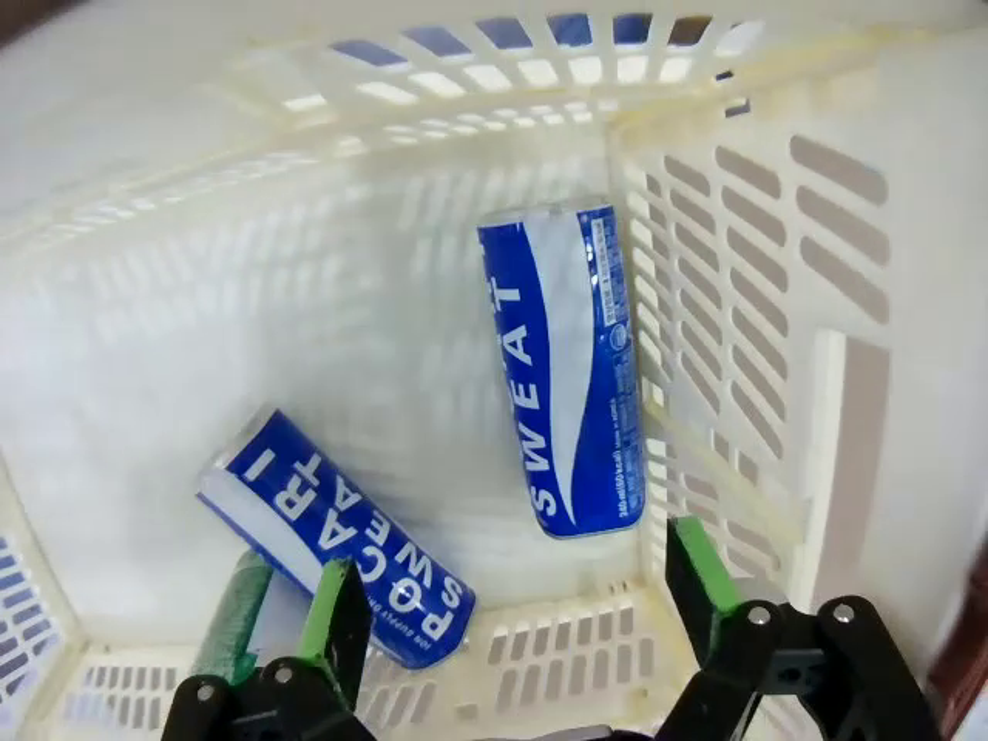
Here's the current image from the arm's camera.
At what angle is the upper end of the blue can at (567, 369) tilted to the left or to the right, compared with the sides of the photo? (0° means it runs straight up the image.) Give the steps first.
Ends: upper (543, 205); lower (586, 534)
Result: 8 degrees to the left.
